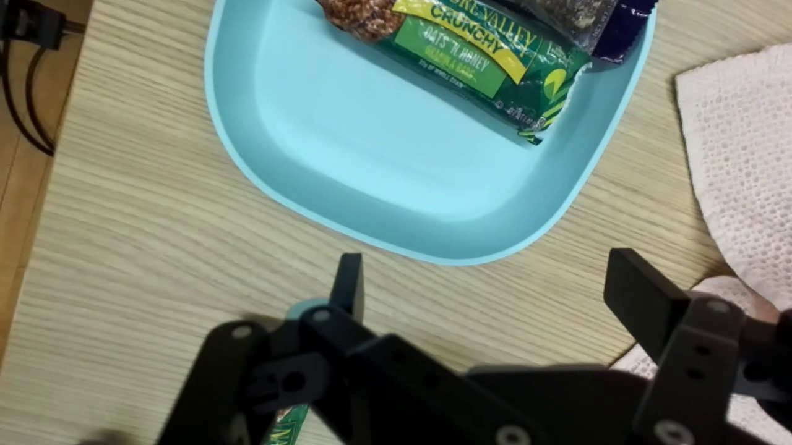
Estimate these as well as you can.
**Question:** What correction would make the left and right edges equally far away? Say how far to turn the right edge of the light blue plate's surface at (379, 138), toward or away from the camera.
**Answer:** turn it toward the camera by 4 deg

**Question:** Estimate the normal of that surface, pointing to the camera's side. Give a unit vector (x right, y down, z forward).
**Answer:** x=0.11, y=0.24, z=-0.97

